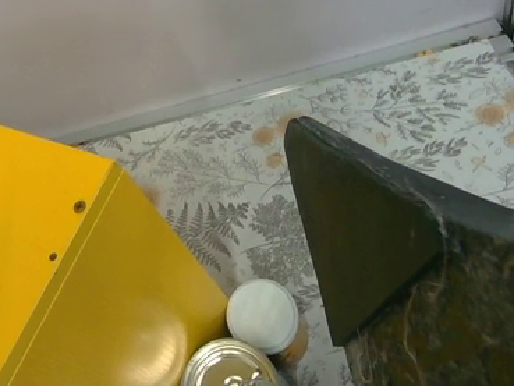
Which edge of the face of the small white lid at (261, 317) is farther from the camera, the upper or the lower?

The upper edge.

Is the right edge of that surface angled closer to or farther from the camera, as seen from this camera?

Closer to the camera.

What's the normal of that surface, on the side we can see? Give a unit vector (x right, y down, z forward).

[-0.18, -0.43, -0.88]

